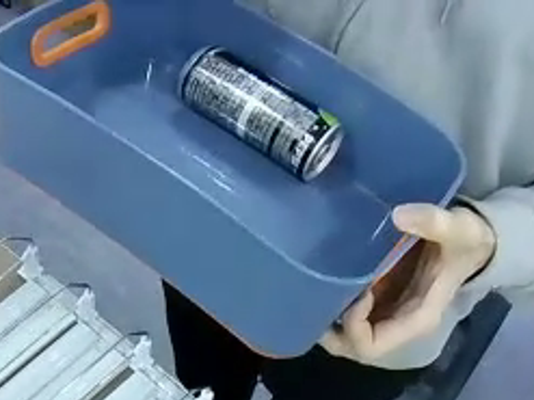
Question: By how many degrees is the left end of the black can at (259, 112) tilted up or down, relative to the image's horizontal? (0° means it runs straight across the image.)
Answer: Up by 32°

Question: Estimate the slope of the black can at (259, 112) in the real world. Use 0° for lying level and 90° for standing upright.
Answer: 1°

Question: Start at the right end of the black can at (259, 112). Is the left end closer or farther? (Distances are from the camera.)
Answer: Farther

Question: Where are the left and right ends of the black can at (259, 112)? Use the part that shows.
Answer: (184, 67) and (332, 159)

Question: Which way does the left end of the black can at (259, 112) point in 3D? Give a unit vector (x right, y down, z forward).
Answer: (-0.79, -0.55, 0.26)

